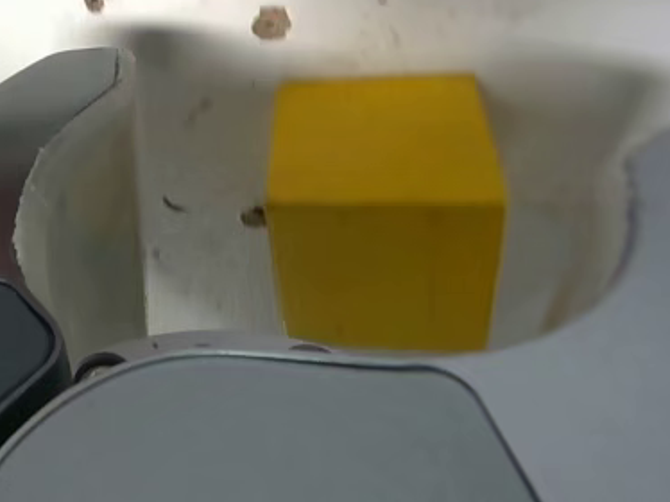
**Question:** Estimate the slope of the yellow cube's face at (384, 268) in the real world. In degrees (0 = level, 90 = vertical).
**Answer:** 4°

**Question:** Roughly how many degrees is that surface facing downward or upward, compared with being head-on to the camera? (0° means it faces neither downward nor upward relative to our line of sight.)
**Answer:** Down by 44°

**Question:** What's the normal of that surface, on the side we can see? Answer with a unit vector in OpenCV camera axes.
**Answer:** [0.04, 0.68, -0.74]

